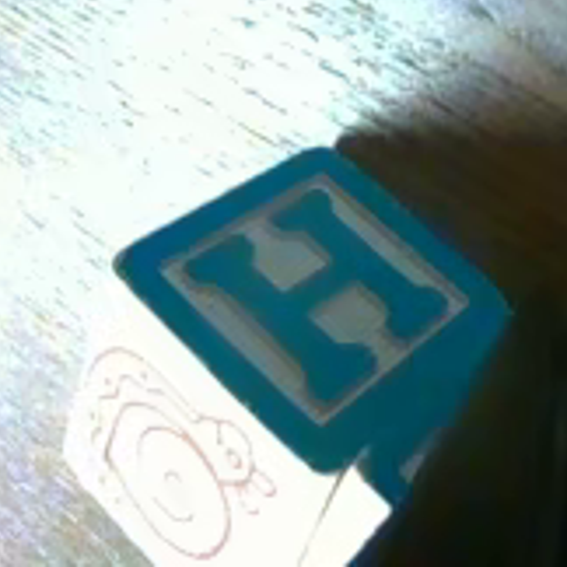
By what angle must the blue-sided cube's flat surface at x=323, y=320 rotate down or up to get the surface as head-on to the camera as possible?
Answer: Turn it 40 deg down
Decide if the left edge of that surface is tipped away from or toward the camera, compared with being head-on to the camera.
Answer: Toward the camera
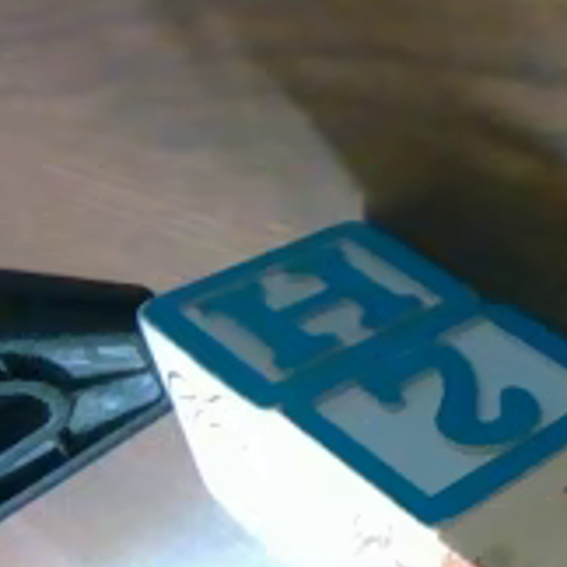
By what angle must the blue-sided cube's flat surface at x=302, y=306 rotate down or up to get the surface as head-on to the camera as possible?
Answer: Turn it 57 deg down
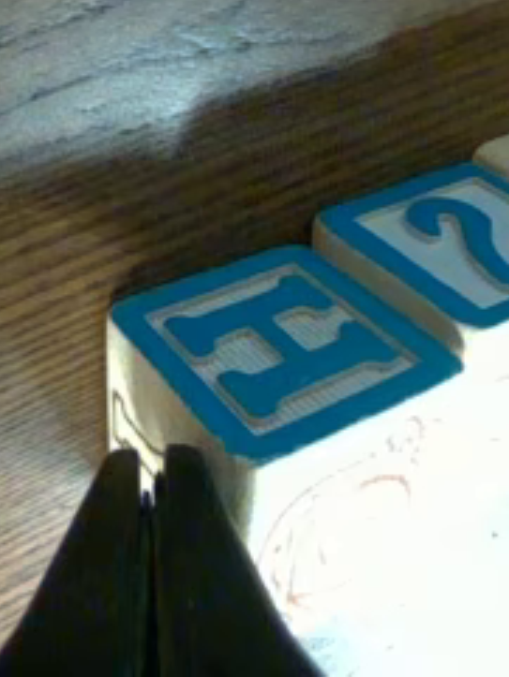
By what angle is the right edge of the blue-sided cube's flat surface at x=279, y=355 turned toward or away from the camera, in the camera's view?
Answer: 5 deg away from the camera
